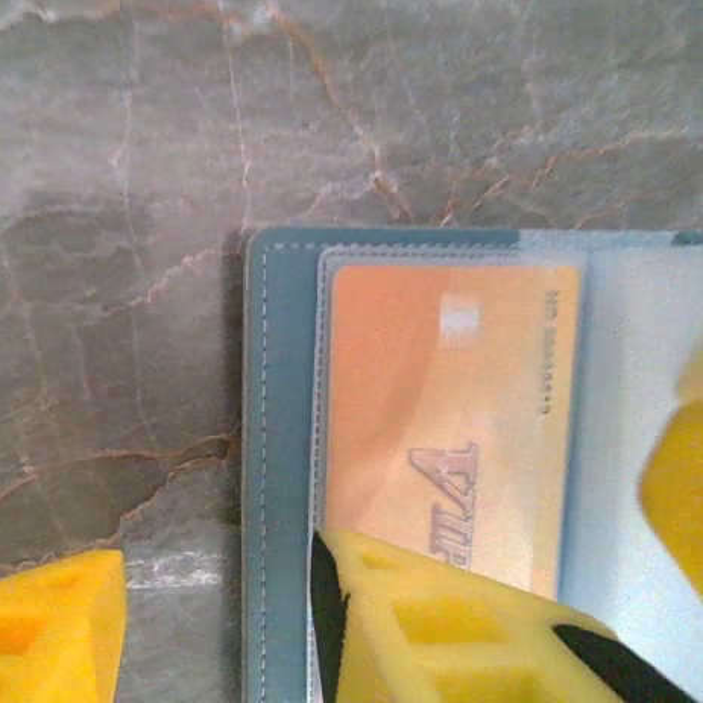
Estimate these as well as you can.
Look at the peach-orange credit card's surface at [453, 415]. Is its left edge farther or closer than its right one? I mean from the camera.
closer
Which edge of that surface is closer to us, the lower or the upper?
the upper edge
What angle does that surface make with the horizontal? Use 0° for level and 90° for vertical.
3 degrees
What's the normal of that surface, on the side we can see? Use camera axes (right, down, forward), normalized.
x=0.39, y=0.13, z=-0.91
